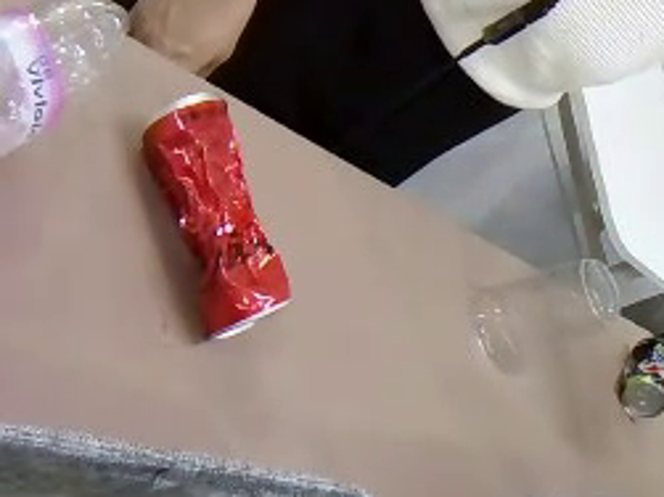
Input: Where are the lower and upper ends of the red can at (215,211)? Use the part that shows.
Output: (259,318) and (176,102)
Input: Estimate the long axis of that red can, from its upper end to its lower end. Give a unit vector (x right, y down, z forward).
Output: (0.41, 0.90, -0.15)
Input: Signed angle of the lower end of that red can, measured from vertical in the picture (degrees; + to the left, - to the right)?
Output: -21
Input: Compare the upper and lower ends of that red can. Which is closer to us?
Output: the lower end
